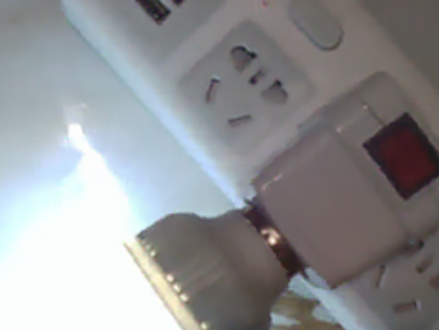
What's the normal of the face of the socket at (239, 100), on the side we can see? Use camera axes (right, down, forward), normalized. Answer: x=0.06, y=-0.08, z=-0.99
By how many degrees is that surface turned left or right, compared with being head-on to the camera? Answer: 5° right.
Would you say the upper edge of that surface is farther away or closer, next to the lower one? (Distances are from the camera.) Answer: Farther away.
